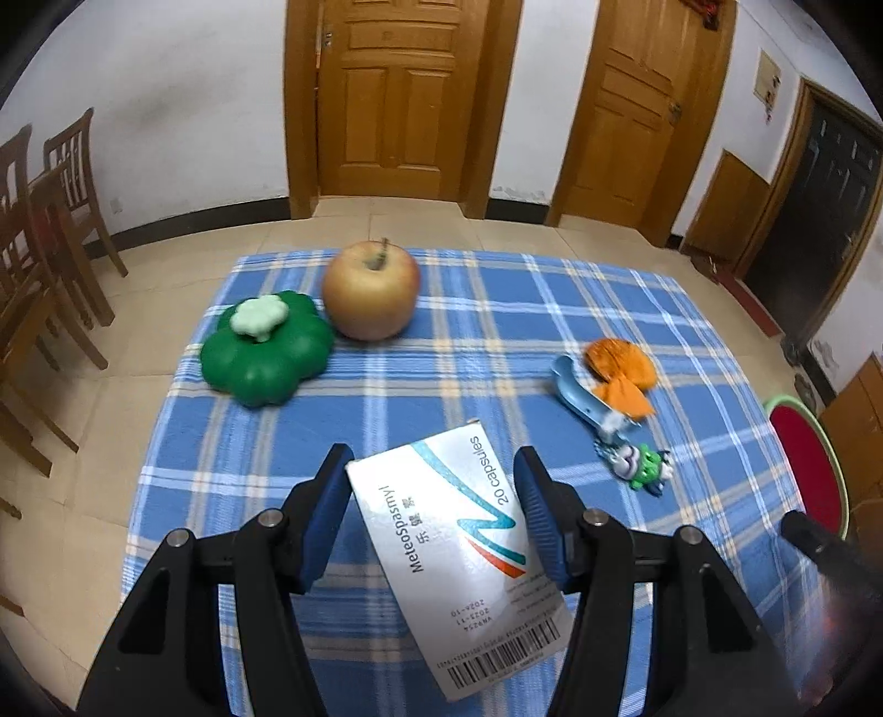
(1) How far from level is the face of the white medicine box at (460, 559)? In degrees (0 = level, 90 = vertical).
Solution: 10 deg
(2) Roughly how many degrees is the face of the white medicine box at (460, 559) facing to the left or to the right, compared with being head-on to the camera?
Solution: 9 deg to the right
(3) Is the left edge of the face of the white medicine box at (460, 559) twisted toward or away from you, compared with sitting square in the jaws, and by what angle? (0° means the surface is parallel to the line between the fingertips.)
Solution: 5 deg toward me
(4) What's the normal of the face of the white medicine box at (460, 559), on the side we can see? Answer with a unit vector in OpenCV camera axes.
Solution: x=0.10, y=-0.54, z=-0.84
